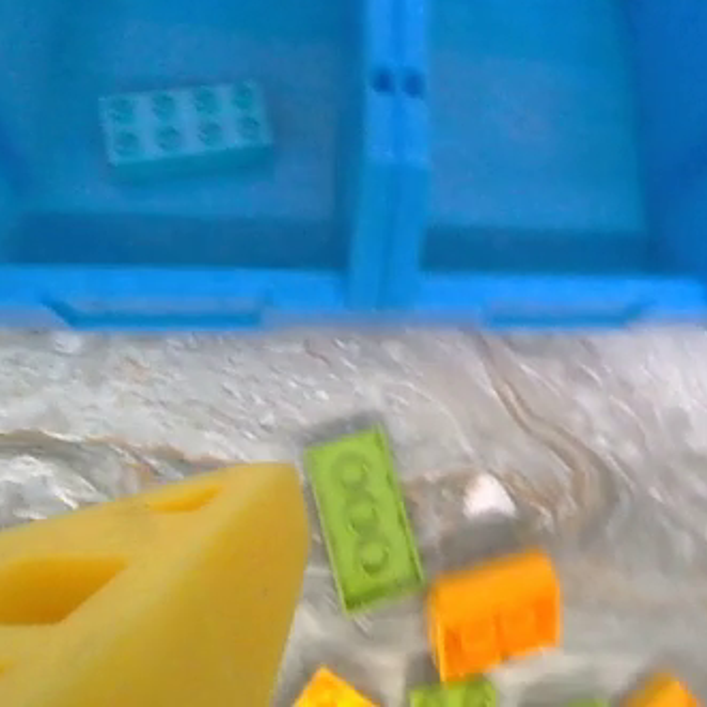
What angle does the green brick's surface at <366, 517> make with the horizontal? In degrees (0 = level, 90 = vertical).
2 degrees
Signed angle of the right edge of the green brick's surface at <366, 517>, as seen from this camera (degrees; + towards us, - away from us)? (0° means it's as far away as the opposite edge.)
-4
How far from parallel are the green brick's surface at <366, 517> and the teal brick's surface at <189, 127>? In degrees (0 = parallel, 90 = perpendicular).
3 degrees
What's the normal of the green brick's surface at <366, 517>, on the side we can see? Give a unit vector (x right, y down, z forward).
x=0.05, y=-0.21, z=-0.98
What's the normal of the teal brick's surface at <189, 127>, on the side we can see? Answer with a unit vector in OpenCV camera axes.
x=0.08, y=-0.18, z=-0.98
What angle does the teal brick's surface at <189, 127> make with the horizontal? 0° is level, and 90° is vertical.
2 degrees
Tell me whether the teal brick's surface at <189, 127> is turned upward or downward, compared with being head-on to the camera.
Up
